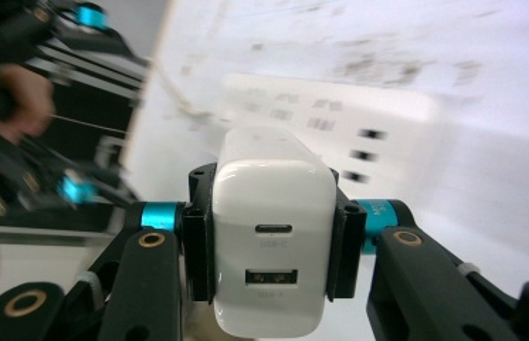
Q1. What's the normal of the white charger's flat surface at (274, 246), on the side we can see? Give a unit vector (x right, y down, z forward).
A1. [0.07, 0.25, -0.96]

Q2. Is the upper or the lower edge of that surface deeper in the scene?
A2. lower

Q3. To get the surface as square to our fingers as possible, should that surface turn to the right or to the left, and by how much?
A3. turn it 3 degrees right

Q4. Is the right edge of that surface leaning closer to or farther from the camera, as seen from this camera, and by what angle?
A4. 6 degrees farther

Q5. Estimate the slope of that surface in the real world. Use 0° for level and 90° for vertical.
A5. 56 degrees

